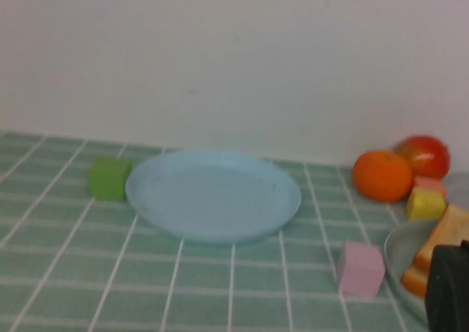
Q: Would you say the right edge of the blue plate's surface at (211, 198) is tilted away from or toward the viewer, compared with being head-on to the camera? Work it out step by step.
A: Normal (right, down, forward): (0.12, -0.88, -0.46)
Result: Away
